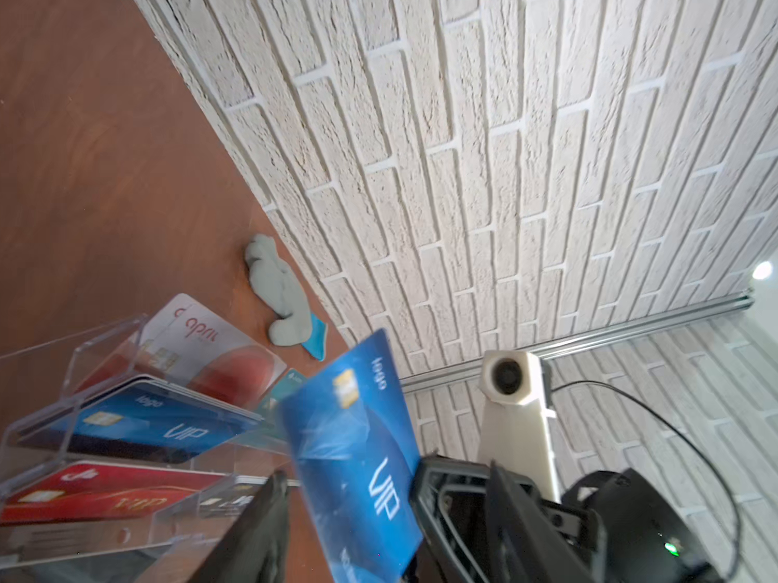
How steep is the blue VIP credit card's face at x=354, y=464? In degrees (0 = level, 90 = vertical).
34 degrees
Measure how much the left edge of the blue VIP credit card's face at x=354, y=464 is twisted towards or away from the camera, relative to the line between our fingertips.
48 degrees towards
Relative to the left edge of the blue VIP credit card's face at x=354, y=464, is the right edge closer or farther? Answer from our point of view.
farther
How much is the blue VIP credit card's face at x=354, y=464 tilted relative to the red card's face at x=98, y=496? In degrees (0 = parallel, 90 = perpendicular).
59 degrees
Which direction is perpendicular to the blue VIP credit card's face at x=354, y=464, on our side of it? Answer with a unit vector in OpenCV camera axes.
(0.75, -0.11, -0.65)
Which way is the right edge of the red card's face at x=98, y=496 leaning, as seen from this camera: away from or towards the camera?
away
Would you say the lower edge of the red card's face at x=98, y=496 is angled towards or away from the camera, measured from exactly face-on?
away
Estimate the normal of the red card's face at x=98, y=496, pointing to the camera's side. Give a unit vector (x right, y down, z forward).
(0.35, 0.78, -0.52)
